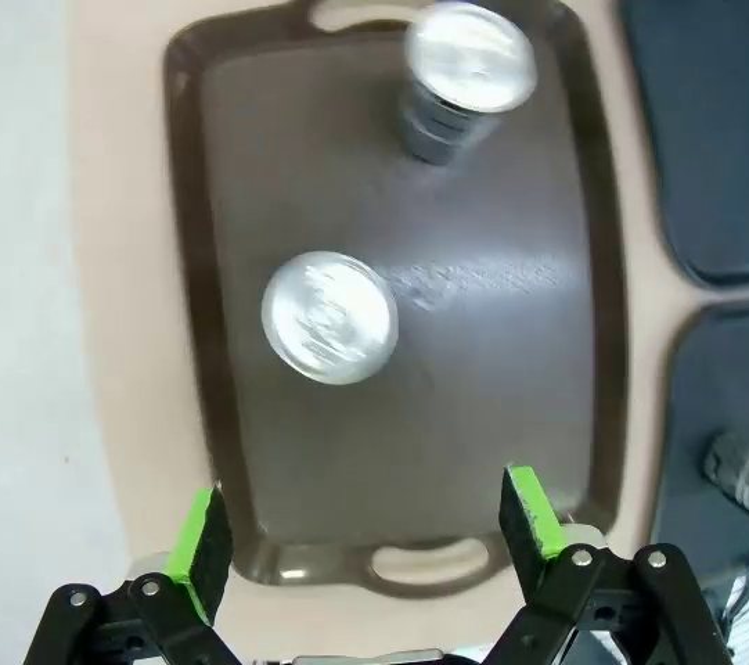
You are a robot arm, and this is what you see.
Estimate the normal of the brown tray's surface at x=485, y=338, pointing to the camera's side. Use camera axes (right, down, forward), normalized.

(0.04, 0.14, -0.99)

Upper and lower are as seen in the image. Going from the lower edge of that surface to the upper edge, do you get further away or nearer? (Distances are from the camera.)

nearer

